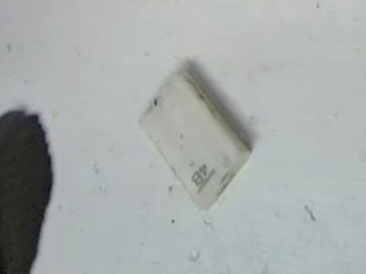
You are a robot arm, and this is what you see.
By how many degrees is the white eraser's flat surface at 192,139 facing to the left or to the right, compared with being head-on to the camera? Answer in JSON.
{"direction": "left", "degrees": 28}
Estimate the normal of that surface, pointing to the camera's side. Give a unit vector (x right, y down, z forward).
x=-0.47, y=-0.07, z=-0.88
